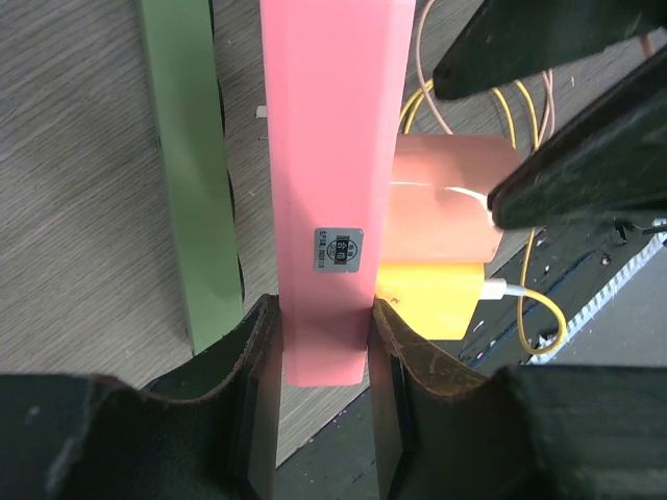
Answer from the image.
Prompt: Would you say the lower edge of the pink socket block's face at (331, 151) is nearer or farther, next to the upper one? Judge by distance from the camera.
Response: Farther

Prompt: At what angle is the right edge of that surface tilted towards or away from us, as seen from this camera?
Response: 3 degrees away

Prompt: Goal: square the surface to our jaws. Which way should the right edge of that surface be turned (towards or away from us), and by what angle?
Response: Turn it 3 degrees towards us

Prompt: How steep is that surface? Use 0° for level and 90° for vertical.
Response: 32 degrees

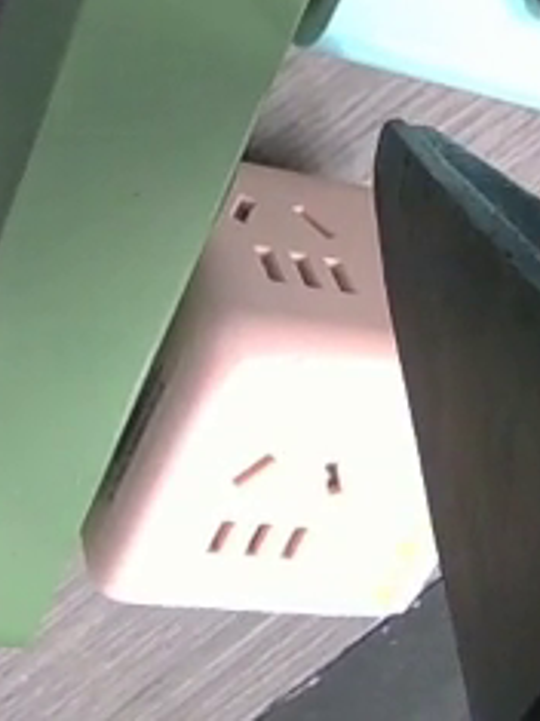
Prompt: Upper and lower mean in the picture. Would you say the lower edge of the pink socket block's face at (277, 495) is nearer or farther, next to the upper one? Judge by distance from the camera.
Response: Farther

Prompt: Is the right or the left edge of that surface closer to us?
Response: Left

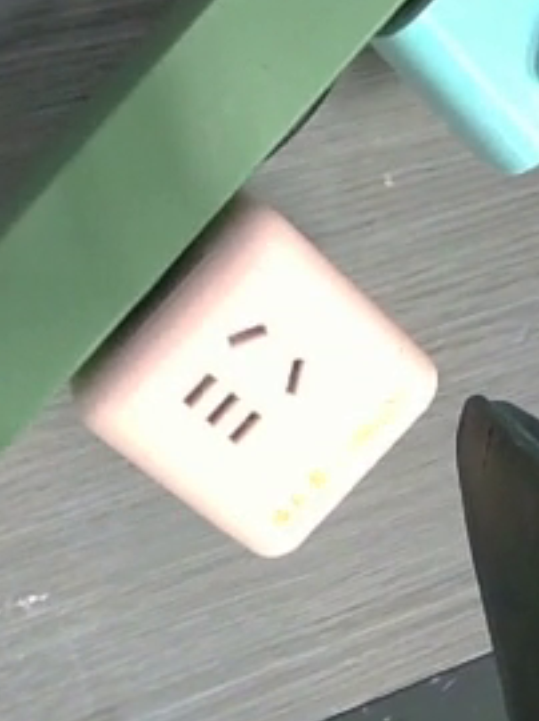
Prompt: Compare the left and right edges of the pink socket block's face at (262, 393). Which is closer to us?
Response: Left

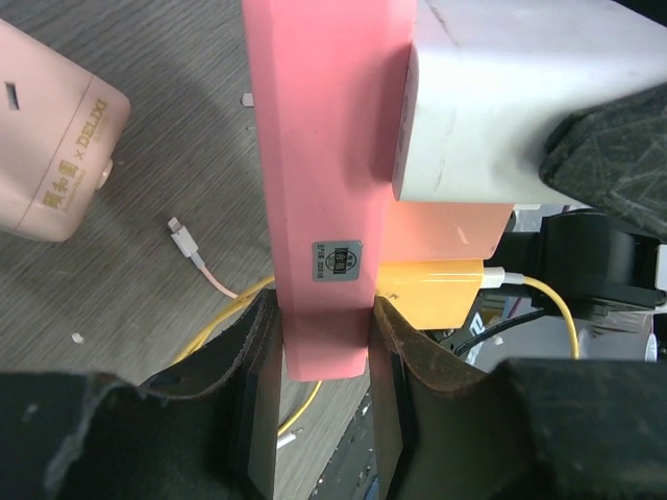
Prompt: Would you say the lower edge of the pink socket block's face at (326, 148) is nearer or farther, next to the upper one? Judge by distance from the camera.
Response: Farther

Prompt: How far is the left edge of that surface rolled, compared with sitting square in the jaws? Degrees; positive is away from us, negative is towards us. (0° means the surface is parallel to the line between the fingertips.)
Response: -3

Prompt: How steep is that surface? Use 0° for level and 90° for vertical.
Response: 55 degrees

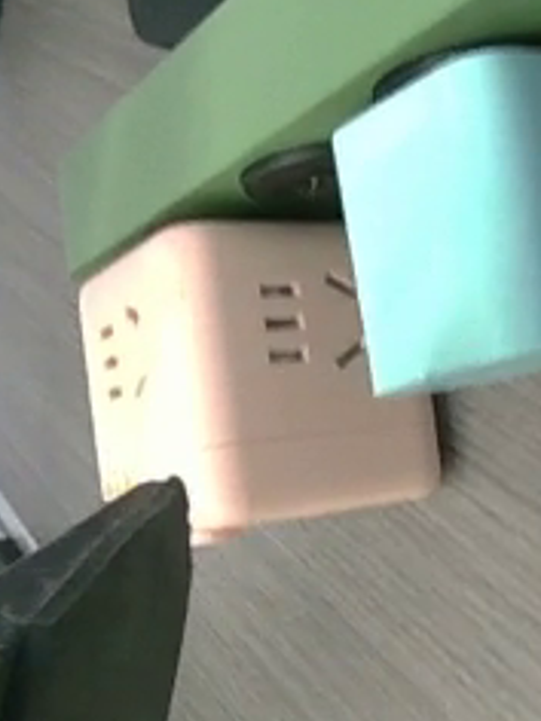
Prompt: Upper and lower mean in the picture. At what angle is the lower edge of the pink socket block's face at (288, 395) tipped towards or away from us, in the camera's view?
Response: 5 degrees towards

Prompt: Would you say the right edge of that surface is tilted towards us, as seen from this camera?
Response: No

